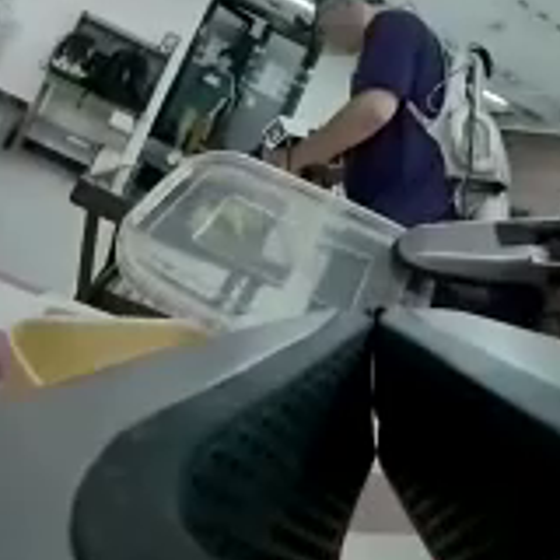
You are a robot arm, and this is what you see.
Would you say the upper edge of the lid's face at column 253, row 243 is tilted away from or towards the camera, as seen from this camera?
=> away from the camera
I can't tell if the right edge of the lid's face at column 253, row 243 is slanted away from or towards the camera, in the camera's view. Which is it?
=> away from the camera
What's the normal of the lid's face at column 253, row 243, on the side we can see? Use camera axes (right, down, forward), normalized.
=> x=0.20, y=-0.31, z=-0.93
